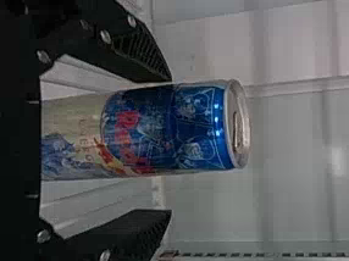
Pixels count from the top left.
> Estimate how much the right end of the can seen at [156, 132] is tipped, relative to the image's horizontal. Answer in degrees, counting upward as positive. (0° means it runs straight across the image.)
7
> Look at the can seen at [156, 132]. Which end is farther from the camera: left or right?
The left end.
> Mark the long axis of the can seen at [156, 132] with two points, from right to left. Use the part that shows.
[249, 121] and [36, 146]
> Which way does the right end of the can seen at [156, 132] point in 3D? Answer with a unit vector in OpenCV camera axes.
x=0.89, y=-0.11, z=-0.45
